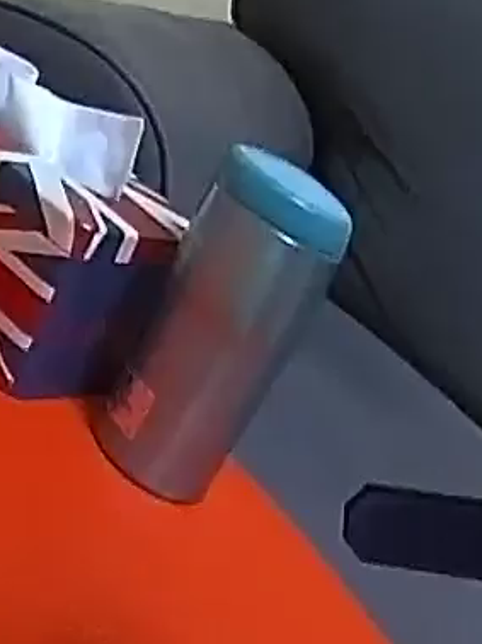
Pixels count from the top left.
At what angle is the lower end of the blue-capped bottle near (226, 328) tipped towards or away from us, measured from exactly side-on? 18 degrees away
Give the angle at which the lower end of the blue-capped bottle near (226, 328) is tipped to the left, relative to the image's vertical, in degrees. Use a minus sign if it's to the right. 27
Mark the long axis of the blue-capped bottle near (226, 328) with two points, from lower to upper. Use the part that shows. (141, 484) and (302, 169)
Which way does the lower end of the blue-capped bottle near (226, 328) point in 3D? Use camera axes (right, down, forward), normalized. (-0.49, 0.82, 0.29)
